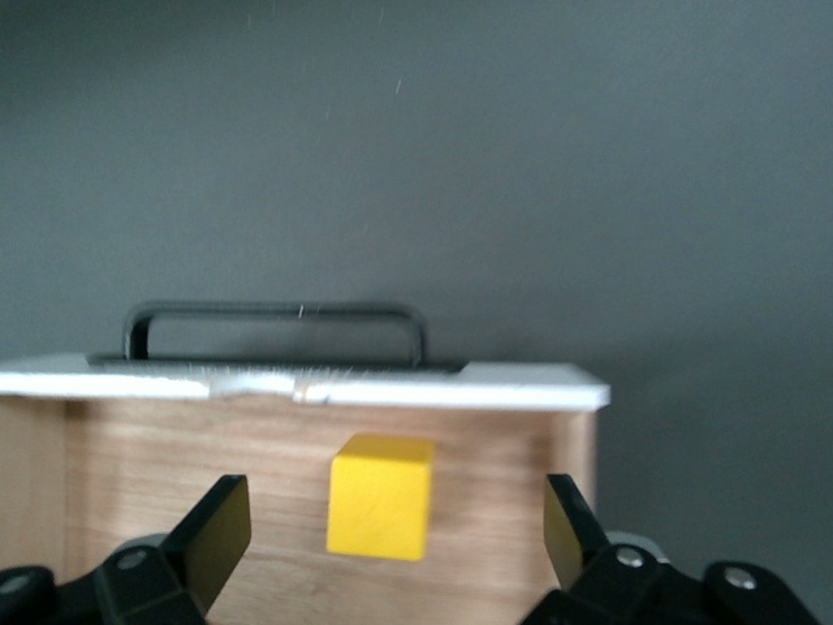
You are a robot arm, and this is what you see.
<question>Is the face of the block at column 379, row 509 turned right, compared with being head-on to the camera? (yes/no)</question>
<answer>no</answer>
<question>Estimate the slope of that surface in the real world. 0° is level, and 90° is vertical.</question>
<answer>6 degrees</answer>
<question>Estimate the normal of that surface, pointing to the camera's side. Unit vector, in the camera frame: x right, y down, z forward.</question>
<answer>x=-0.10, y=-0.03, z=-0.99</answer>
